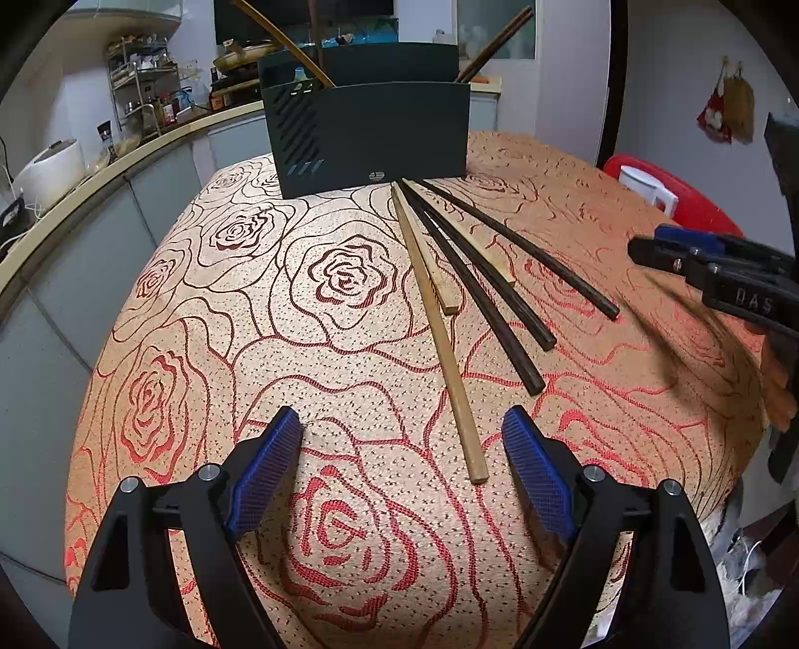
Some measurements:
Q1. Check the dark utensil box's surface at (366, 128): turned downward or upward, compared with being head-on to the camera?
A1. downward

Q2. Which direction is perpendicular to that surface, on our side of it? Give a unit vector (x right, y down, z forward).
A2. [0.21, 0.72, -0.66]

